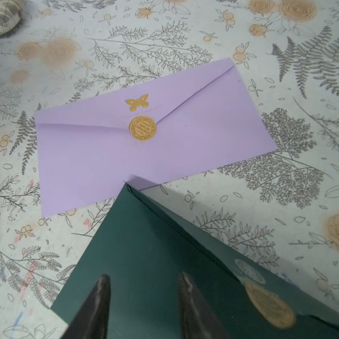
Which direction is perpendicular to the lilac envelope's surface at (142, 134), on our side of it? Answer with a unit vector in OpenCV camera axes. (0.04, -0.36, -0.93)
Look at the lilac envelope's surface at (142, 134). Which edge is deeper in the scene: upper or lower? The upper edge
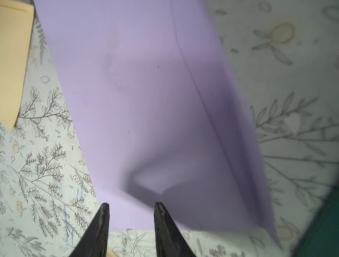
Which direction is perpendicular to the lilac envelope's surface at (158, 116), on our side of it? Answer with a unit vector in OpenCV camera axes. (-0.11, 0.16, -0.98)
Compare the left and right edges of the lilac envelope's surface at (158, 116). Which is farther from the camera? The left edge
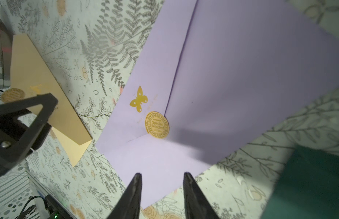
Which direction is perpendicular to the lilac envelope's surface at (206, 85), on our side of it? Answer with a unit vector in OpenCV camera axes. (-0.43, 0.24, -0.87)
